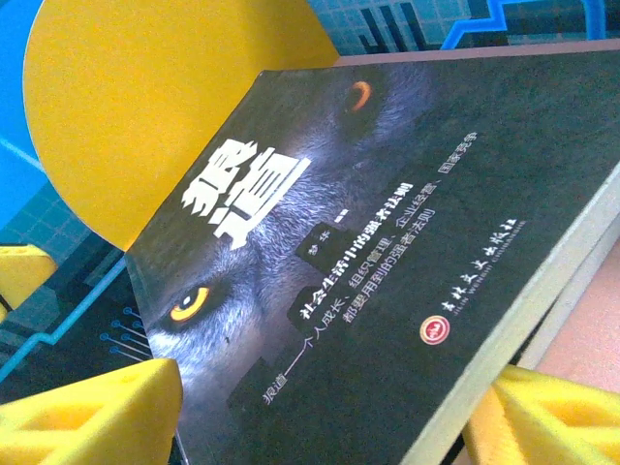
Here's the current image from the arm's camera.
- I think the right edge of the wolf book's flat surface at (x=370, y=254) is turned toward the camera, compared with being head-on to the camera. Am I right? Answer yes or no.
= yes
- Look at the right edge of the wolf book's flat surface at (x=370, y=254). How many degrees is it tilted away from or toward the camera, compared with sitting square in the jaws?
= 38 degrees toward the camera
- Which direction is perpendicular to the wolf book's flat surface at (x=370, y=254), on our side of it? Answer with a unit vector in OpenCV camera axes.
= [-0.63, -0.53, -0.57]
